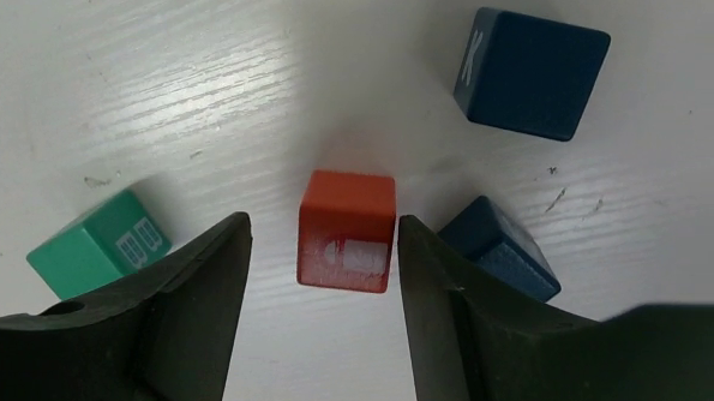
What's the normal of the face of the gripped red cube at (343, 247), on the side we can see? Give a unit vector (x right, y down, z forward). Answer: x=-0.07, y=0.33, z=-0.94
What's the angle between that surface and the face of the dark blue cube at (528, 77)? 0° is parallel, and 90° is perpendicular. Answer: 4°
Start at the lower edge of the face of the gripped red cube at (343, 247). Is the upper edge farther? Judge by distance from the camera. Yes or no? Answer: no
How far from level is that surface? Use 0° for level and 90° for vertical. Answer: 6°
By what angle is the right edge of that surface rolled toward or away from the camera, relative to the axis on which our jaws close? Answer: 6° toward the camera
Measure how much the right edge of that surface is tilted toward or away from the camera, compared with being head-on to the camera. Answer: 6° toward the camera
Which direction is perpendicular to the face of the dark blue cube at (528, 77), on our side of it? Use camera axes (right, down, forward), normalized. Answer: x=-0.09, y=0.40, z=-0.91
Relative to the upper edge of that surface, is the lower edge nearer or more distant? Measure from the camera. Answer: more distant
